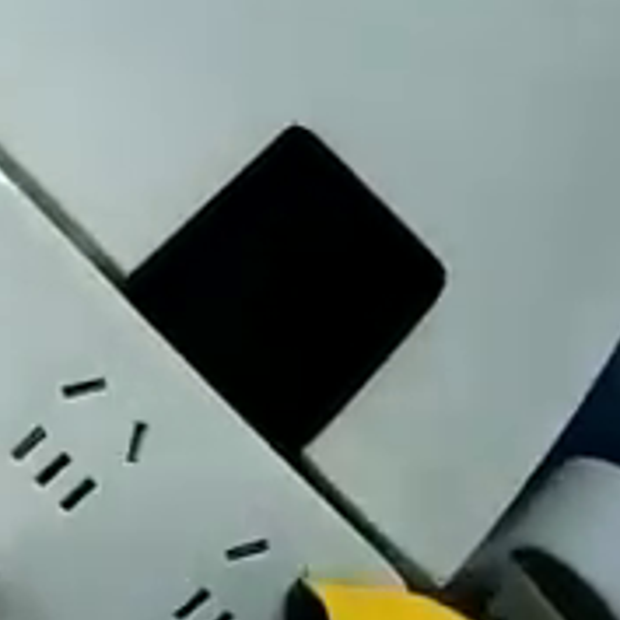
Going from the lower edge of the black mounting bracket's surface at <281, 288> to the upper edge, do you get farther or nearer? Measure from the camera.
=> Farther.
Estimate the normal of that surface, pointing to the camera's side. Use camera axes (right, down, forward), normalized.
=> [0.29, -0.16, -0.94]
